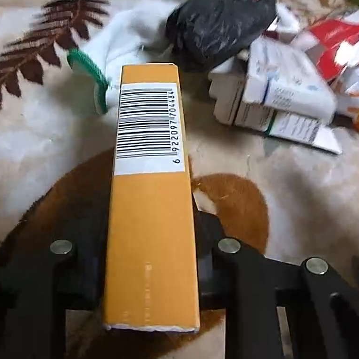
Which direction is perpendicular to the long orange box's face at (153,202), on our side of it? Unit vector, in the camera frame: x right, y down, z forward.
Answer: (0.02, -0.49, -0.87)
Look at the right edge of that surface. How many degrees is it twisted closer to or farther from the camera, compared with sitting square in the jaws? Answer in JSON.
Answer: {"direction": "closer", "degrees": 5}
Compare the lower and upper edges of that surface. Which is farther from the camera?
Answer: the upper edge
